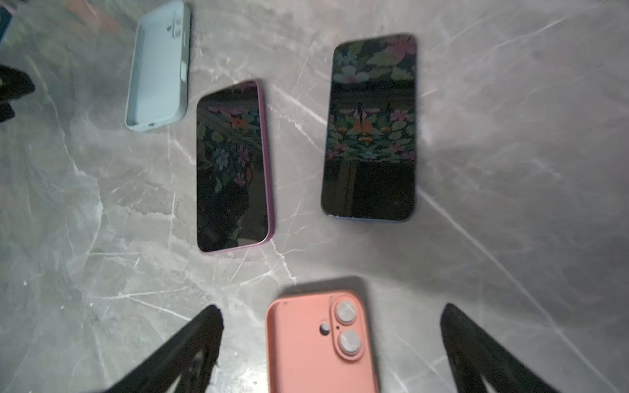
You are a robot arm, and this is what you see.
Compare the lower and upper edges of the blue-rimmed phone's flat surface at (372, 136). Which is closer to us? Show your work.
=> Normal (right, down, forward): (-0.30, -0.17, -0.94)
Result: Lower
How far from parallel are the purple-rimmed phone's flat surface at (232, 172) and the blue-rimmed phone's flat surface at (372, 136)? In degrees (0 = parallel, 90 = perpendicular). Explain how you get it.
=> Normal (right, down, forward): (-0.28, -0.18, -0.94)
Other normal: (-0.30, -0.17, -0.94)
Result: 1 deg
